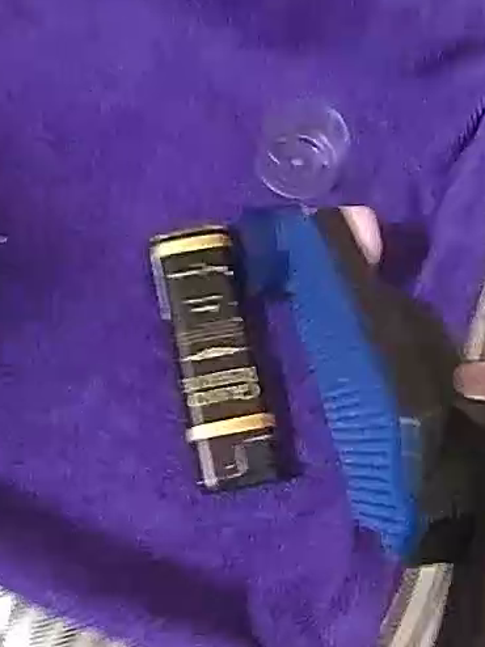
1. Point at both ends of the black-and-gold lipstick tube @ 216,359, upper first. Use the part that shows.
186,229 and 245,489
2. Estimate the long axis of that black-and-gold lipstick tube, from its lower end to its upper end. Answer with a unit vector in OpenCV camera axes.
x=-0.23, y=-0.94, z=0.26
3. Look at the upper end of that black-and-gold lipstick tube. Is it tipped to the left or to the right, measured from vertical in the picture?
to the left
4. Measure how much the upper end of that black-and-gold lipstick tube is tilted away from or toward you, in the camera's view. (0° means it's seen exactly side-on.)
14° away from me
